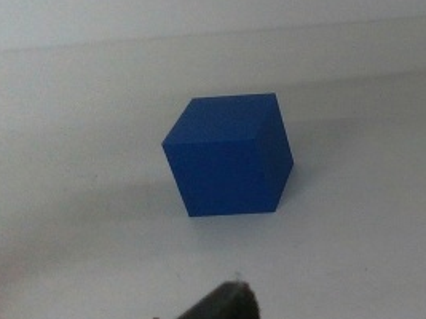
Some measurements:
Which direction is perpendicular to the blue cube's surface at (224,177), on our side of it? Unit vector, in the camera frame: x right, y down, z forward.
(-0.25, 0.61, -0.75)
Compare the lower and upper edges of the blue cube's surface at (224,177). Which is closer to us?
Upper.
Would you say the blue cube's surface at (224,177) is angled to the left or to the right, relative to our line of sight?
Left.
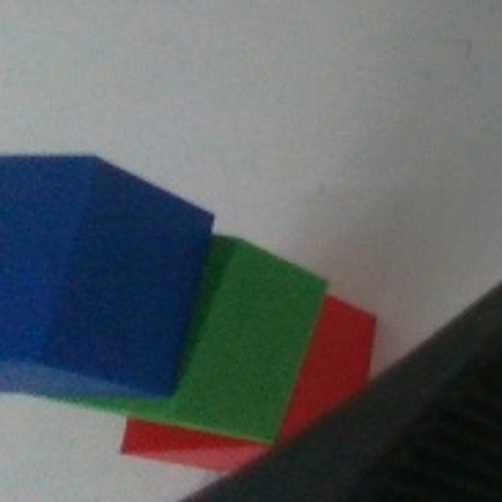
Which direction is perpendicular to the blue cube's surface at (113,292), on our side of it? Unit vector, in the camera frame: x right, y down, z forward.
(0.80, -0.08, -0.59)
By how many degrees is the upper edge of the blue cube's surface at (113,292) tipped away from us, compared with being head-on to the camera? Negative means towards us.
5
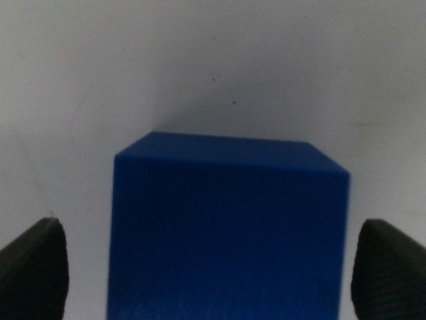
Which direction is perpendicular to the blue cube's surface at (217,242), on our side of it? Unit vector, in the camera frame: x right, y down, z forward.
(0.00, 0.10, -0.99)
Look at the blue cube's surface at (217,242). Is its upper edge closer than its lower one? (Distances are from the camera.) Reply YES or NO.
YES
